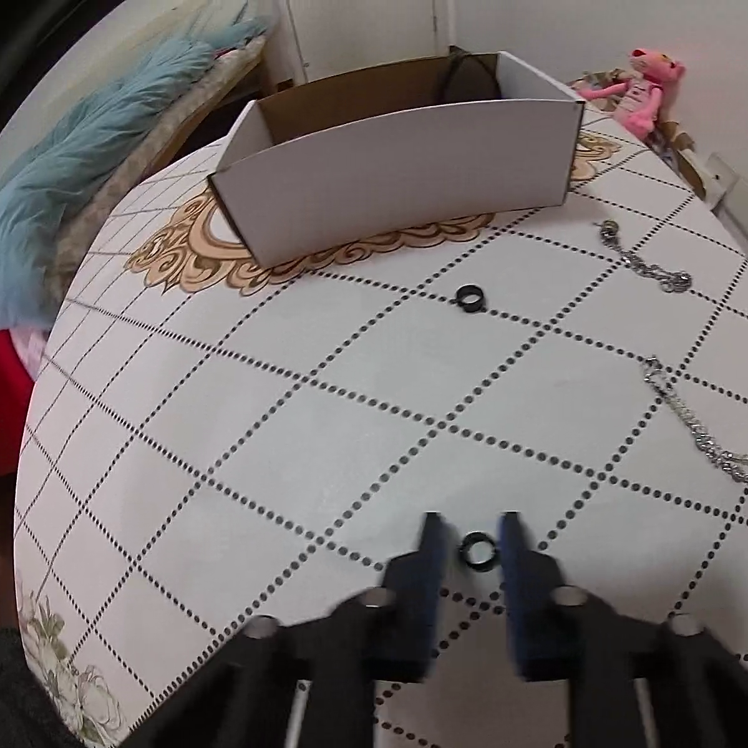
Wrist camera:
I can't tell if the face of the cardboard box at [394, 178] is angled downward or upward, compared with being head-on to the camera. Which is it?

Down.

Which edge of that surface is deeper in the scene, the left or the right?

Right.

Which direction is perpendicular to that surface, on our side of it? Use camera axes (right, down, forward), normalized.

x=0.16, y=0.84, z=-0.51

